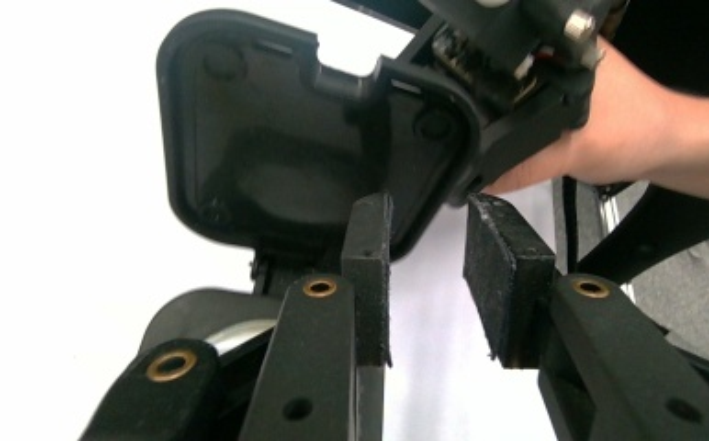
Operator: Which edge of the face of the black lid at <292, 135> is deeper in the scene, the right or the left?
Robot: Left
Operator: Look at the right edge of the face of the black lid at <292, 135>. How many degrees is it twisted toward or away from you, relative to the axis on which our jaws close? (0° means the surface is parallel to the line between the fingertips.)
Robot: Toward by 1 degree
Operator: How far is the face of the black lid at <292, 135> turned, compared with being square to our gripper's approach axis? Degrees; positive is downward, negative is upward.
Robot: 30
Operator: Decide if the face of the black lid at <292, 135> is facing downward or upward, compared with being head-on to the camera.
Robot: Down
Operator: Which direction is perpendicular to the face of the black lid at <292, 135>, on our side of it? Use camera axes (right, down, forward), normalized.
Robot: x=-0.07, y=0.74, z=-0.67
